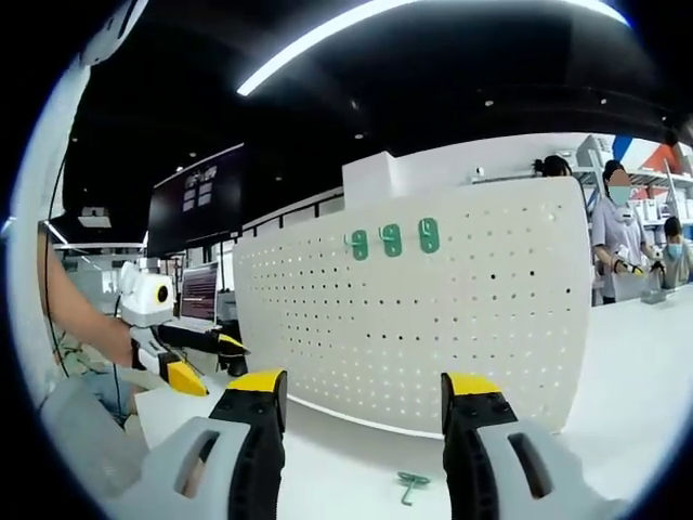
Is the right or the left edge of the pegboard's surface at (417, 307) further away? Left.
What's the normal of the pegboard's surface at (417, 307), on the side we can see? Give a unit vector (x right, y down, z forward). (-0.56, 0.01, -0.83)
